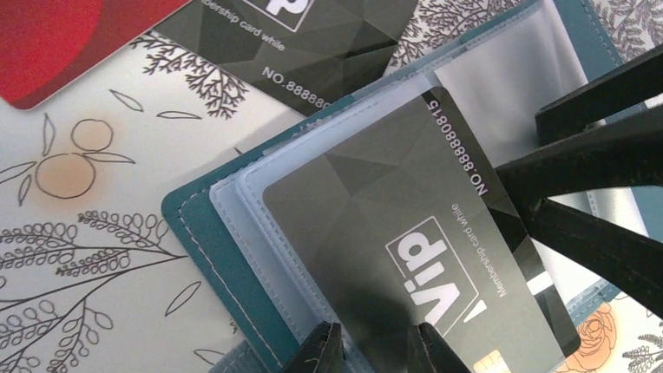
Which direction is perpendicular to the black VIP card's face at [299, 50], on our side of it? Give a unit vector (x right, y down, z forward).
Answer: (0.23, -0.10, -0.97)
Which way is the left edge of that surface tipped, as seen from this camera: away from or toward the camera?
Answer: Toward the camera.
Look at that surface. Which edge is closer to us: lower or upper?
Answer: The lower edge.
